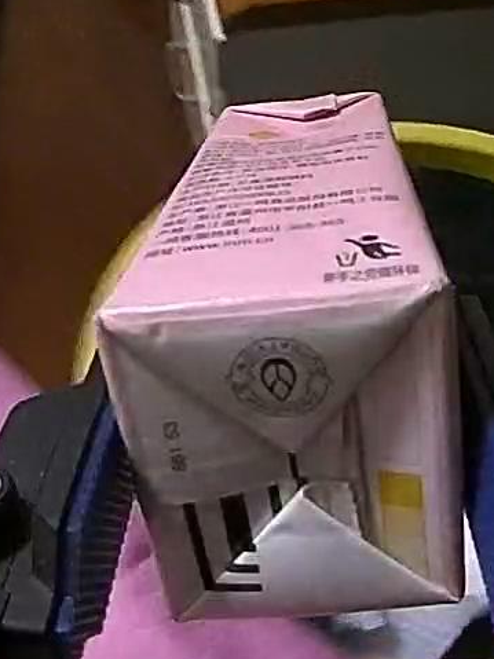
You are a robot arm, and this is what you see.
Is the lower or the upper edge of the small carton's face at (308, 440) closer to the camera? the upper edge
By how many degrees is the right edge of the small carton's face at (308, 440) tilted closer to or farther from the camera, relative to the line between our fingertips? 4° closer to the camera
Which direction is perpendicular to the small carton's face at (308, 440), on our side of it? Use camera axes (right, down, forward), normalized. [-0.09, 0.33, -0.94]
